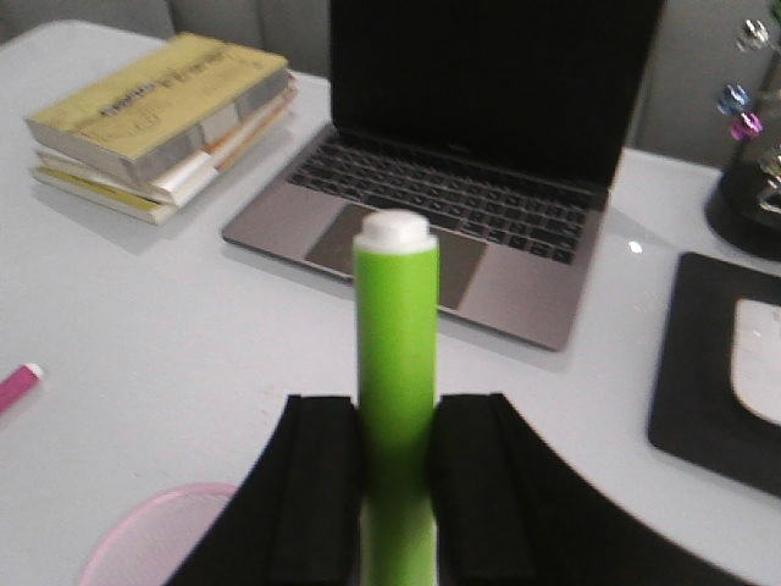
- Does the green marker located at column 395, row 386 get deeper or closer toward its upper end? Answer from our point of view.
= Closer.
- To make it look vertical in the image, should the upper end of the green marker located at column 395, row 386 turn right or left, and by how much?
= 0 degrees.
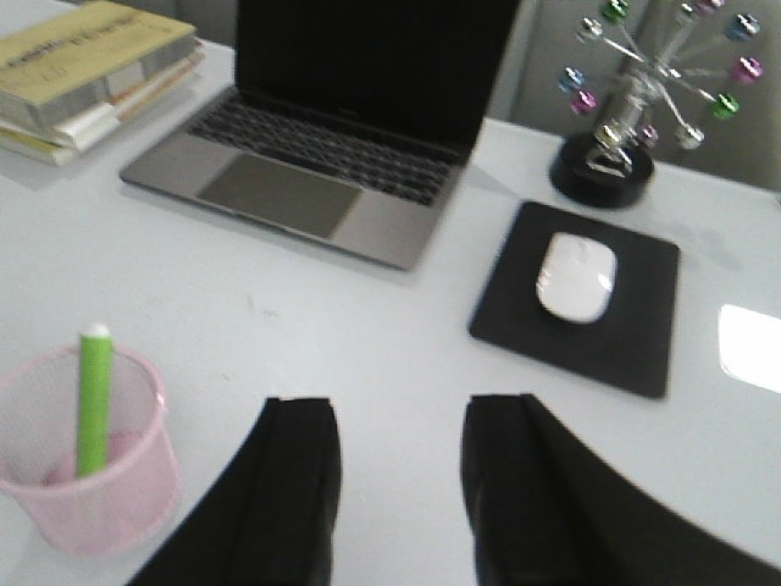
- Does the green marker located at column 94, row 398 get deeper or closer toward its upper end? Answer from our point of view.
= Closer.
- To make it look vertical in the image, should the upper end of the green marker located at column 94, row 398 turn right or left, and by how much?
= Turn it 2 degrees left.
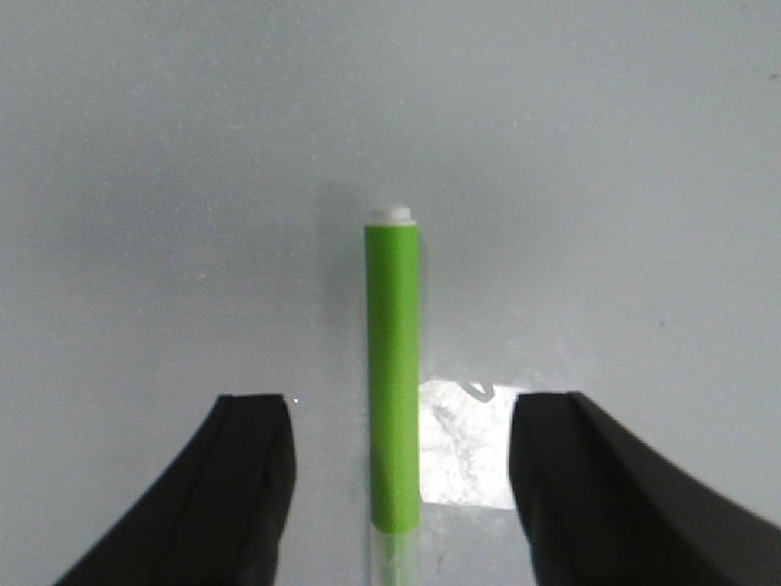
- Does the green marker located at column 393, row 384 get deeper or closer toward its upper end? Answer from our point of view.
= Closer.
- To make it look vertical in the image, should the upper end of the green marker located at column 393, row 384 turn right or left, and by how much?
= 0 degrees.
